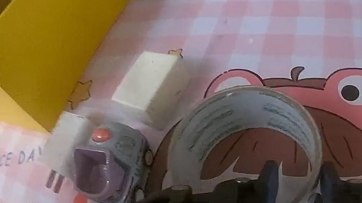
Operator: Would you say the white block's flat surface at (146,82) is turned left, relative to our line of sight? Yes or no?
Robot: yes
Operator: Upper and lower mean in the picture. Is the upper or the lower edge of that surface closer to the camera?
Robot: the lower edge
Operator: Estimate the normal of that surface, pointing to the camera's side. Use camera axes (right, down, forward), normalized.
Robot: [-0.38, -0.55, -0.75]
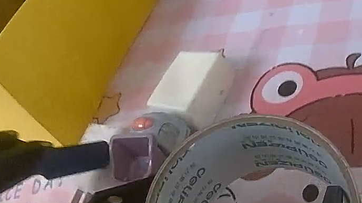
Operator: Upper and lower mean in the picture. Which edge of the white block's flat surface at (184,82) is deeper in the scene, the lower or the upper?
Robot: the upper edge
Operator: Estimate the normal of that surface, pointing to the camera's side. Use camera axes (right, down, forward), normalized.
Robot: [-0.50, -0.59, -0.63]
